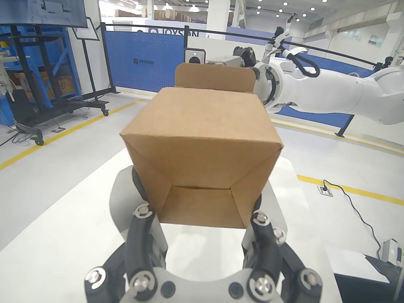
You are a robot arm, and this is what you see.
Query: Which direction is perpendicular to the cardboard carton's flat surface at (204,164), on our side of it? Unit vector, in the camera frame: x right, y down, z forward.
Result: [-0.07, 0.54, -0.84]
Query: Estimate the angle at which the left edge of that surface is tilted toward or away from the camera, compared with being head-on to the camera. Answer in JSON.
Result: {"direction": "away", "degrees": 4}
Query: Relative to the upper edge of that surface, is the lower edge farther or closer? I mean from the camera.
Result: farther
